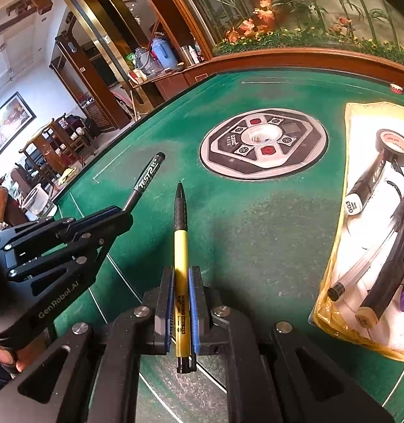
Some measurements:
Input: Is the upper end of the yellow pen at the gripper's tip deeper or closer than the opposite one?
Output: deeper
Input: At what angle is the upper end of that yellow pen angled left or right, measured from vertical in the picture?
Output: 1° left
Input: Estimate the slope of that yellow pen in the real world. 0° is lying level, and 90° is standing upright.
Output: 8°
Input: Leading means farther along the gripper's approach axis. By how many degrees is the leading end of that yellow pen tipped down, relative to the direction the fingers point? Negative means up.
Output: -43
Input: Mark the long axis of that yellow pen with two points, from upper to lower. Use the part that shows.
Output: 179,181 and 184,373
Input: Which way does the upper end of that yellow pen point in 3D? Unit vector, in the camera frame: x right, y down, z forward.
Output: [-0.08, -0.82, 0.56]
